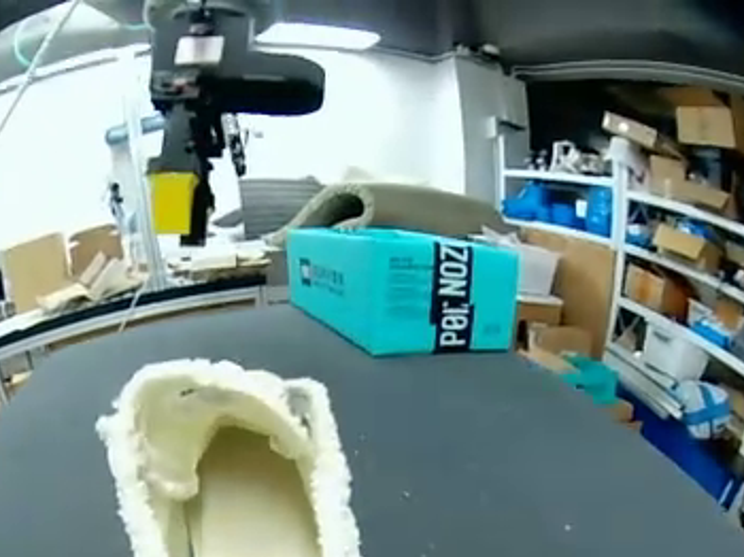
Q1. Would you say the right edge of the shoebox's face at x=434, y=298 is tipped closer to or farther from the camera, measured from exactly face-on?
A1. farther

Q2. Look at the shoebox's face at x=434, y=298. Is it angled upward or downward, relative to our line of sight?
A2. down

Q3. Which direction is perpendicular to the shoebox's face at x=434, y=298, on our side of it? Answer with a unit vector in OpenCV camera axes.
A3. [0.44, 0.14, -0.89]

